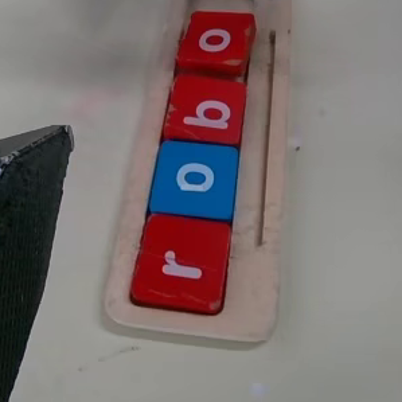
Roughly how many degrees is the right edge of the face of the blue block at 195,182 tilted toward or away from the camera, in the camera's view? Toward by 1 degree.
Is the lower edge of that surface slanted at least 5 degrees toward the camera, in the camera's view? Yes.
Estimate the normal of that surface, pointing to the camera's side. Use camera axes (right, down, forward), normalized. [-0.01, -0.42, -0.91]
